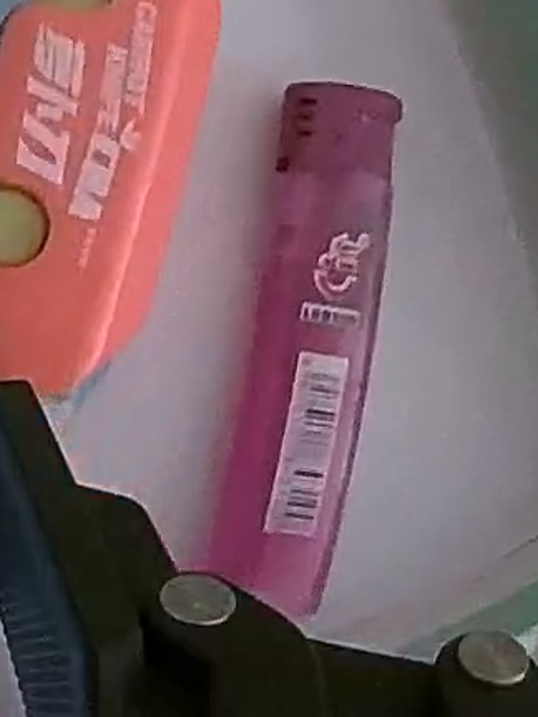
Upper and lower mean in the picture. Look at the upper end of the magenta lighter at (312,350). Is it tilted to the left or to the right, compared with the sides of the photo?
Right
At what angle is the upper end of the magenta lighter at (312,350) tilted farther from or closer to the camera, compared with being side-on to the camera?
5 degrees farther
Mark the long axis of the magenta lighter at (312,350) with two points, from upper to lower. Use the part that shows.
(342,83) and (256,613)
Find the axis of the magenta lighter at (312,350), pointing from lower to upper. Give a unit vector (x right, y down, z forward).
[0.16, -0.99, 0.07]
